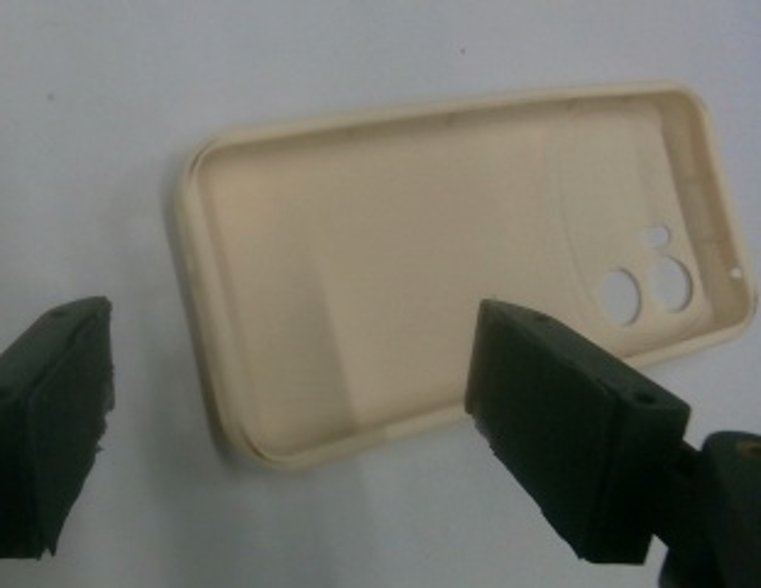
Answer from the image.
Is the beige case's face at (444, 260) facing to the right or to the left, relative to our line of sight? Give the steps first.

Normal (right, down, forward): (0.48, -0.08, -0.87)
Result: Right.

